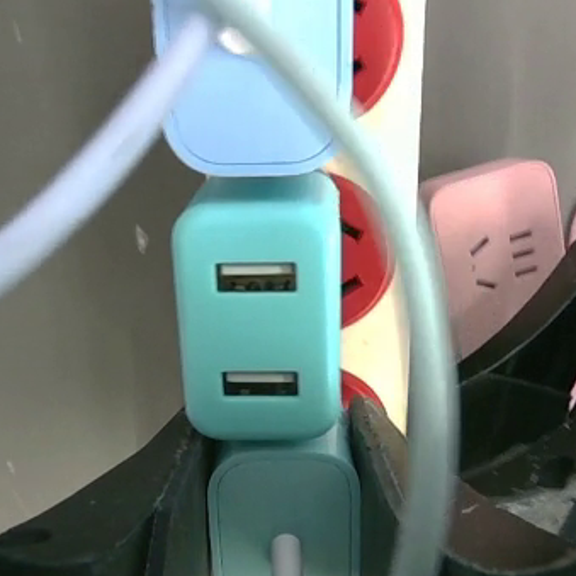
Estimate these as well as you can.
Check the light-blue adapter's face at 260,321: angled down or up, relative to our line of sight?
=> down
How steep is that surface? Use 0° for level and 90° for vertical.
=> 34°
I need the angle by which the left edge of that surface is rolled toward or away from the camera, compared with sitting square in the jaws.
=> 1° toward
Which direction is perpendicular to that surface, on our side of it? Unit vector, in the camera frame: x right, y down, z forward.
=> x=0.02, y=0.22, z=-0.97
